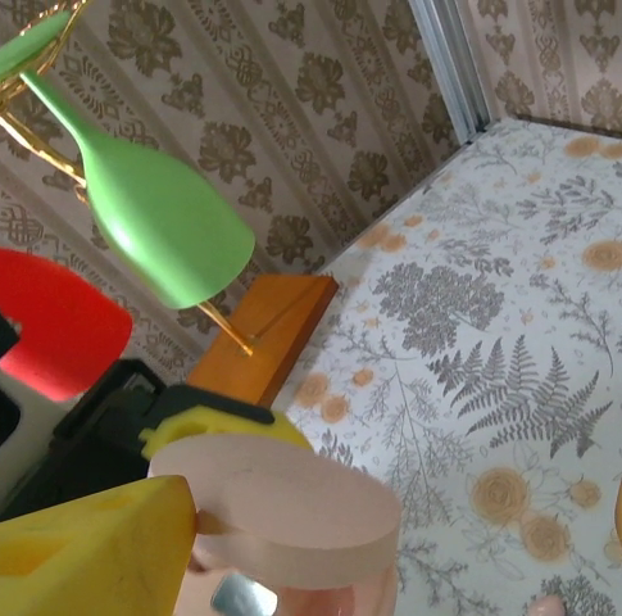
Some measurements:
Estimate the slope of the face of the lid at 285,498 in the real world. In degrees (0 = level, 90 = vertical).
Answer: 55°
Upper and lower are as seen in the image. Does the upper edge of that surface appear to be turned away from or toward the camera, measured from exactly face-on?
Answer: away from the camera
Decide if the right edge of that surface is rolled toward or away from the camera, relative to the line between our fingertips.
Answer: away from the camera
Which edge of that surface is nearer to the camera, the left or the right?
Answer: the left edge
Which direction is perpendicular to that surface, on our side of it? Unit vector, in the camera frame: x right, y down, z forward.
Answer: [0.28, -0.94, -0.18]
